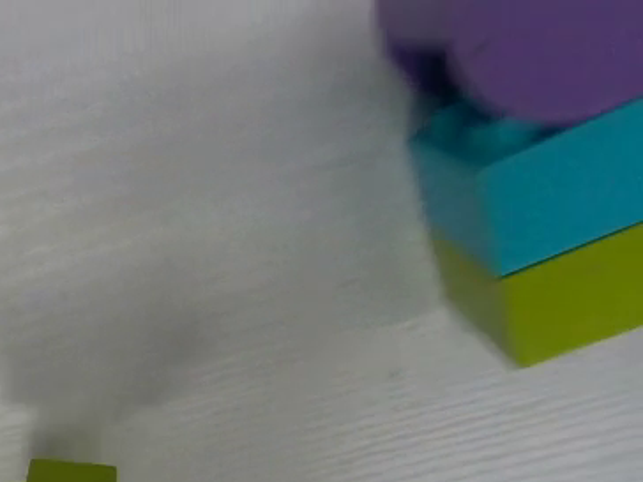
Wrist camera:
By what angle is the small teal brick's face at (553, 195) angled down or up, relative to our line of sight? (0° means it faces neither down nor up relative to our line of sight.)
17 deg down
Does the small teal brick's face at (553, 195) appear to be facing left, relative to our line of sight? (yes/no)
no
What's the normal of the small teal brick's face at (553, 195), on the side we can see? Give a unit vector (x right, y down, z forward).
[0.24, 0.28, -0.93]
